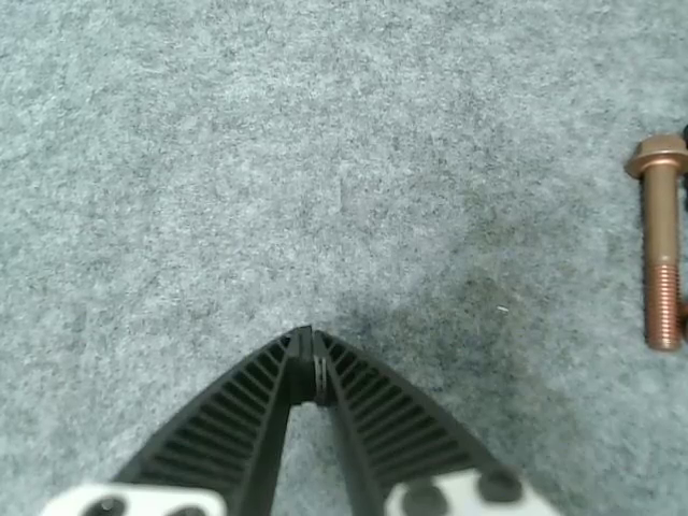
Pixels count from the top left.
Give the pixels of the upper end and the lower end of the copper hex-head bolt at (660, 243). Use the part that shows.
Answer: (659, 135) and (661, 350)
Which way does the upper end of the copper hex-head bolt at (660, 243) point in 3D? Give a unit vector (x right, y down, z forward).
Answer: [0.20, -0.93, 0.32]
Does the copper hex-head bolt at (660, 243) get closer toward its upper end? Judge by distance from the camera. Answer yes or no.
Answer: No
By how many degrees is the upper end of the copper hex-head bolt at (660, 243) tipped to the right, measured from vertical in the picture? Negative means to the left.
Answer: 0
